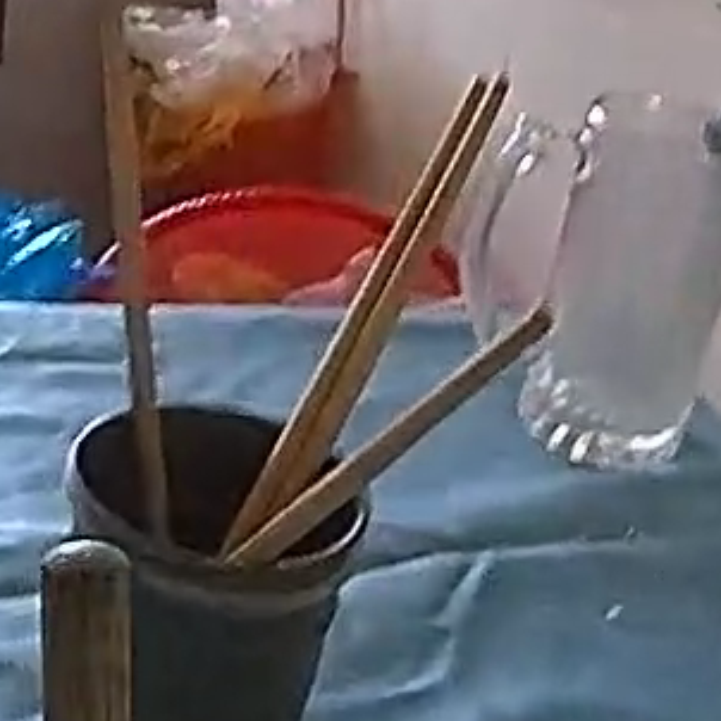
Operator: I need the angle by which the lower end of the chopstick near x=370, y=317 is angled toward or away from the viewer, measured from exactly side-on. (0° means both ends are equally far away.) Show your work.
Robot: Ends: lower x=239, y=560; upper x=497, y=73
Axis, upper to lower (right, down, forward): (-0.47, 0.88, -0.04)
Result: toward the viewer by 4 degrees
